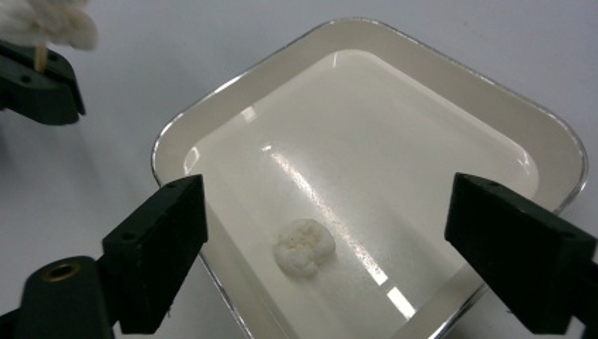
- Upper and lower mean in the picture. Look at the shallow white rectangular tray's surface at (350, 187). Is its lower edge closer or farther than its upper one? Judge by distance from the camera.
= closer
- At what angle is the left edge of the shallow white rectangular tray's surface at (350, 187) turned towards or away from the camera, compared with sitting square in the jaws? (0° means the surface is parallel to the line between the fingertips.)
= away by 10 deg
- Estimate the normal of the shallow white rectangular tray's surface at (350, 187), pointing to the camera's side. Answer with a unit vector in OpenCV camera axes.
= [-0.16, -0.53, -0.84]
